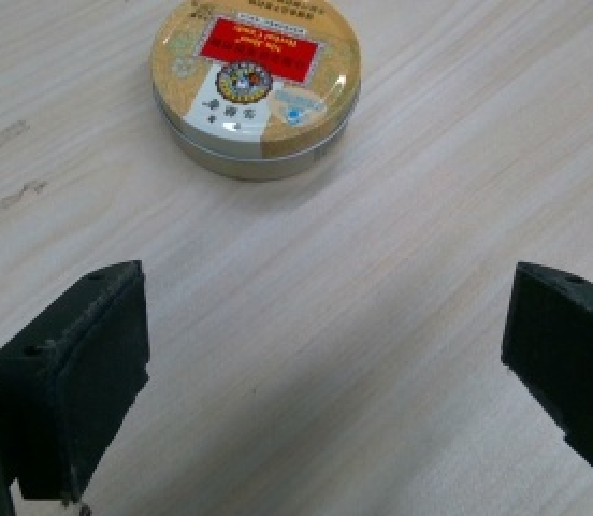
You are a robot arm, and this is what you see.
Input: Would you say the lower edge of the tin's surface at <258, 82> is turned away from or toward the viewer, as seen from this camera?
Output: Toward the viewer
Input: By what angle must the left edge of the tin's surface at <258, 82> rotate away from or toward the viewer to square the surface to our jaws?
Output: Turn it away from the viewer by 2 deg
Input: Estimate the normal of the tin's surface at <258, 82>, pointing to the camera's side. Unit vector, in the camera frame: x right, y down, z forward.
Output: (0.05, -0.36, -0.93)
